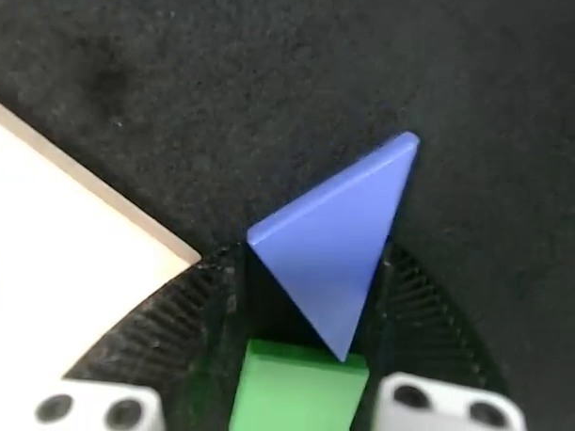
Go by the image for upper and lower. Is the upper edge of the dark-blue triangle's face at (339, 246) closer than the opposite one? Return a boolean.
true
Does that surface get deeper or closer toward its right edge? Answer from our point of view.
deeper
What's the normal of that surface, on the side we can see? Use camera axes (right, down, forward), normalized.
(0.08, 0.38, -0.92)
